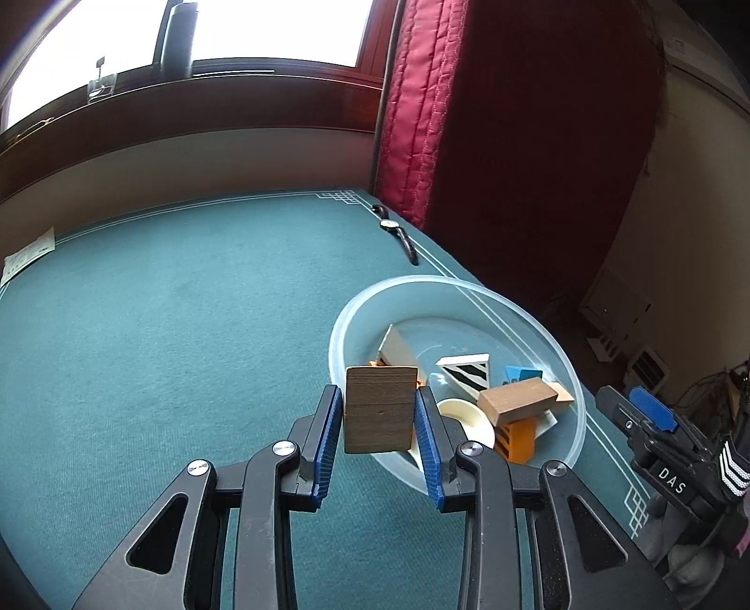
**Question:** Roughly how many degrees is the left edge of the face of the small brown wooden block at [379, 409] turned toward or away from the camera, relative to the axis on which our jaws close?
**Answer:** 4° toward

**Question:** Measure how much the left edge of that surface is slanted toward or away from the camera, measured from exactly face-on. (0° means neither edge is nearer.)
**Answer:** 6° toward

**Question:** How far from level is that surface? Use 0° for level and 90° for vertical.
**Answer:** 52°

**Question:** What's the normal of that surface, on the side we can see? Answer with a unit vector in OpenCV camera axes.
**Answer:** x=0.09, y=0.02, z=-1.00

